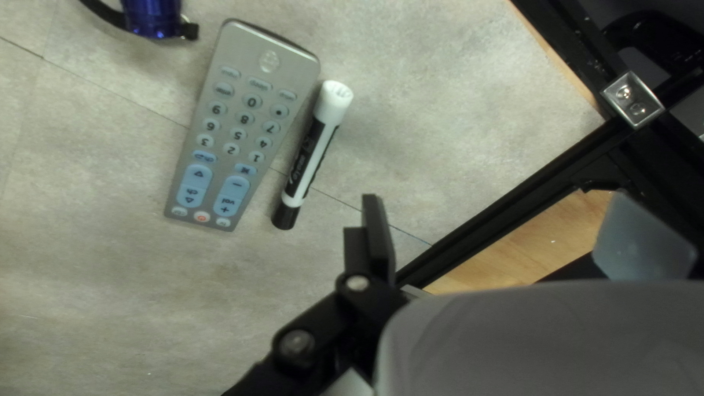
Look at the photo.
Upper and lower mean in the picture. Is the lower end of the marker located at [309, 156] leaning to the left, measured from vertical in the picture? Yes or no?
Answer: yes
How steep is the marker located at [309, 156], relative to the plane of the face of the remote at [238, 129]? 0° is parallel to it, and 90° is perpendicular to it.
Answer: 2°
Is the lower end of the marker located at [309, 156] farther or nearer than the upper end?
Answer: farther
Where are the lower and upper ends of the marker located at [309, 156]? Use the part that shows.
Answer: [279, 228] and [340, 83]
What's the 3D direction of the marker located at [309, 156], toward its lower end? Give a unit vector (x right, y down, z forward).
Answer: x=-0.37, y=0.66, z=0.66
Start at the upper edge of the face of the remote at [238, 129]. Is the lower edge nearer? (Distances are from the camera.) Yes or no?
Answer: no
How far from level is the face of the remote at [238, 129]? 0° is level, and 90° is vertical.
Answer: 4°
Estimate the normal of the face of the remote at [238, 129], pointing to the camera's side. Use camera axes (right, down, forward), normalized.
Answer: x=0.05, y=0.75, z=-0.66
